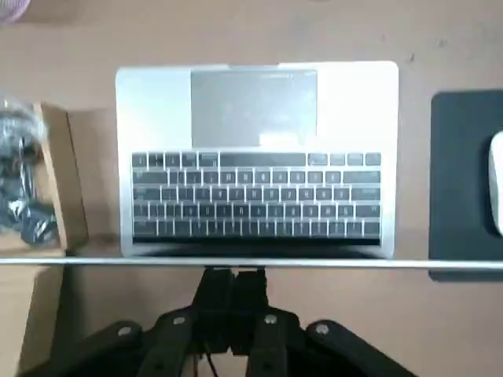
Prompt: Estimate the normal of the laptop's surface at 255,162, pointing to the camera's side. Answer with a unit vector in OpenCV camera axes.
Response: x=-0.07, y=0.06, z=-1.00

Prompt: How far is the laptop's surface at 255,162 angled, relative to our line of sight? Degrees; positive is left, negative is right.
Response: 3

